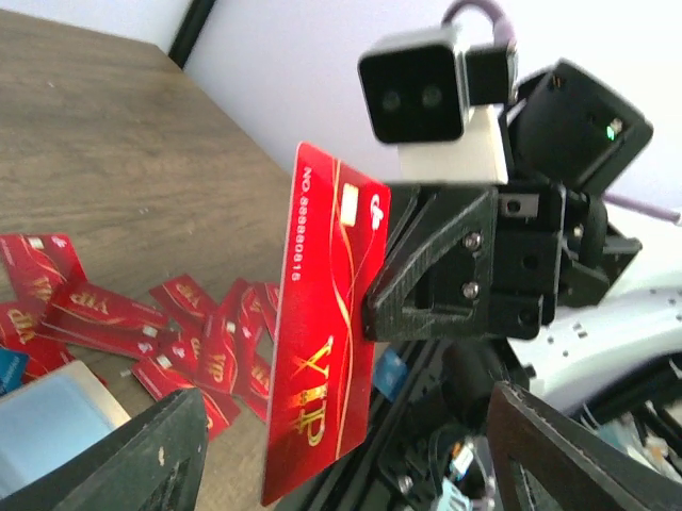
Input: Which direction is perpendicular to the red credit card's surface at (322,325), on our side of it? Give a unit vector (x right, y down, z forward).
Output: x=0.84, y=0.08, z=-0.54
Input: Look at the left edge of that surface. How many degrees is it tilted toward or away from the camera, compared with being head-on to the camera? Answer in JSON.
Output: {"direction": "toward", "degrees": 56}
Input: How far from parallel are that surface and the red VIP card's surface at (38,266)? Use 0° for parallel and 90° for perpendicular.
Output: 47°
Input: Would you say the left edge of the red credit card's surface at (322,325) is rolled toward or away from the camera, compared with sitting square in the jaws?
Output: Toward
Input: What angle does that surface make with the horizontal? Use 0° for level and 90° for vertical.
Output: 47°
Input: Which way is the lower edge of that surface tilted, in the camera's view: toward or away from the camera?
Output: Away
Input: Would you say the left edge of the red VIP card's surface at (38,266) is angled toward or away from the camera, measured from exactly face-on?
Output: Toward
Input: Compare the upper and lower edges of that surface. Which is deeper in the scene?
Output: Upper
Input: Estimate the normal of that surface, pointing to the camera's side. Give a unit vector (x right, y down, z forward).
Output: x=0.58, y=-0.67, z=-0.46
